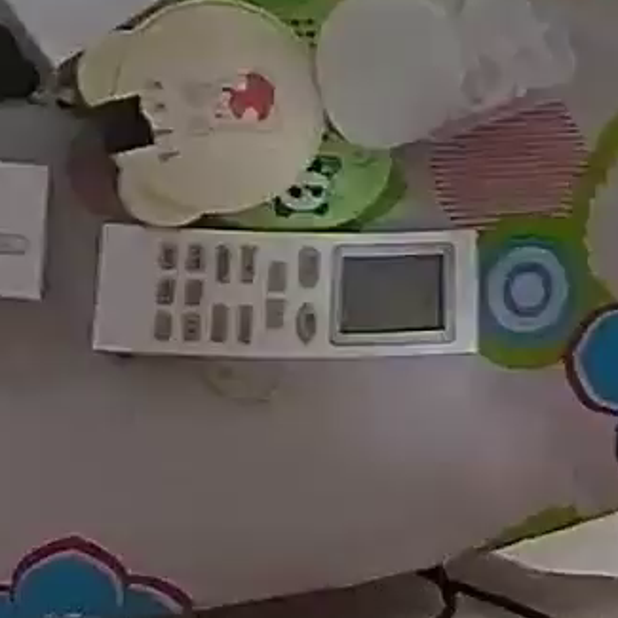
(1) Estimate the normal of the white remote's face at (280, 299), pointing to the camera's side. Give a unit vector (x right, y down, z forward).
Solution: [0.17, -0.07, -0.98]
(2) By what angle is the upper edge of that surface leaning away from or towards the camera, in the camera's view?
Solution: 4° away from the camera
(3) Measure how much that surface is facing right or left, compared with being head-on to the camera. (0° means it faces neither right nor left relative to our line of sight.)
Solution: 9° right
